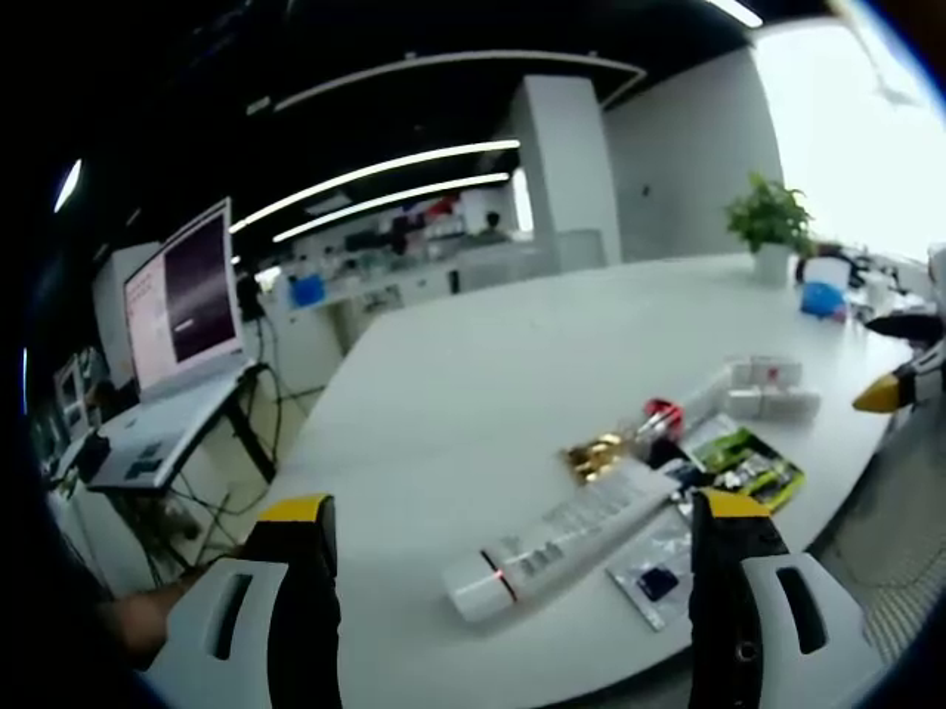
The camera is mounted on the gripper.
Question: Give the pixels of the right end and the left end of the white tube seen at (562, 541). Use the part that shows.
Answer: (663, 464) and (452, 600)

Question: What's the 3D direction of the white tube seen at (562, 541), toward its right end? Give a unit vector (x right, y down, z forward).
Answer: x=0.89, y=-0.25, z=0.39

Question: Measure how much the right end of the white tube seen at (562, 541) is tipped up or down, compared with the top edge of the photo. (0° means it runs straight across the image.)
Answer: Up by 33°.

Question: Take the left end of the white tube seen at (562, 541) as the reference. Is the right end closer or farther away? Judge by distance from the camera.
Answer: Farther away.

